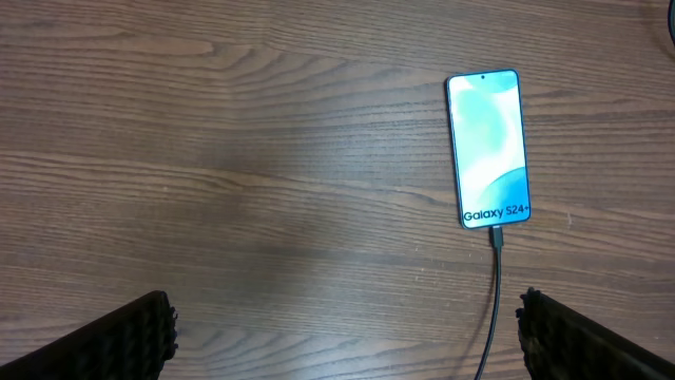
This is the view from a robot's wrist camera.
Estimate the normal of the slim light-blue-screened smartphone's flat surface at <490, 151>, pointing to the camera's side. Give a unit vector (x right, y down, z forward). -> x=0.06, y=0.07, z=-1.00
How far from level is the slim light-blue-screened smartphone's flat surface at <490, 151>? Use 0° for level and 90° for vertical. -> 1 deg
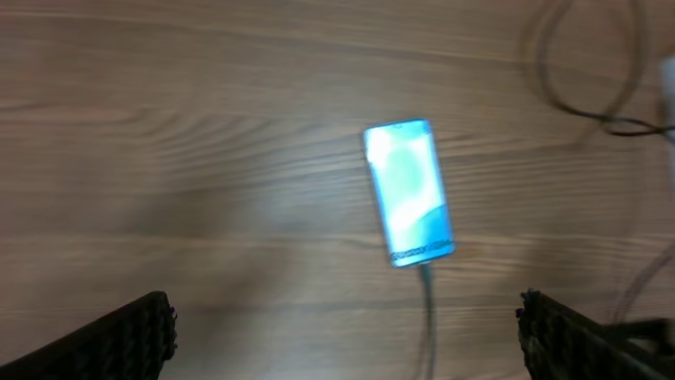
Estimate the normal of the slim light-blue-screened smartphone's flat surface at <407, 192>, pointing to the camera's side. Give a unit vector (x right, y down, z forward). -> x=0.20, y=-0.04, z=-0.98
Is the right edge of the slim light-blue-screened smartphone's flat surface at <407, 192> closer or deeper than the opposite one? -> Deeper
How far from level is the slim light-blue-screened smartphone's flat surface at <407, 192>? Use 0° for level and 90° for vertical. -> 1 deg
